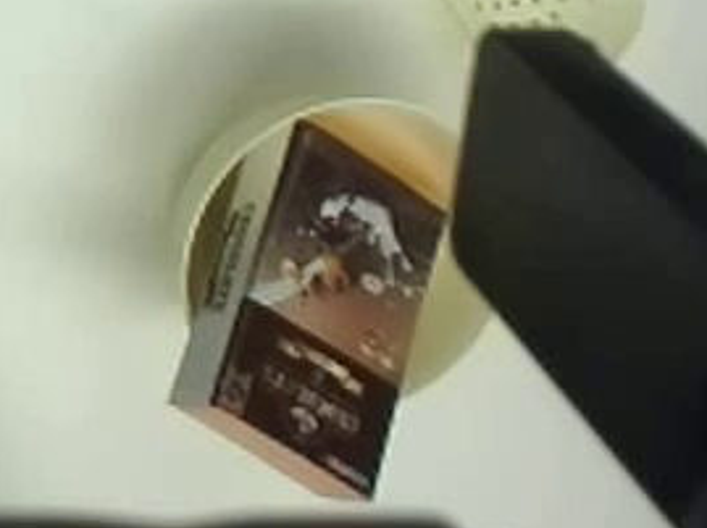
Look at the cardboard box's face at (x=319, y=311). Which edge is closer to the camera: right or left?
left

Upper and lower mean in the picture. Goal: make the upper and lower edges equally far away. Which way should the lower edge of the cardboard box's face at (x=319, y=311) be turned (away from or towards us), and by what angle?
turn it 7 deg away from us

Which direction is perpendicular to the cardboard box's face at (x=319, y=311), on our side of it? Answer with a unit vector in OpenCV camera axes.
[0.60, -0.12, -0.79]

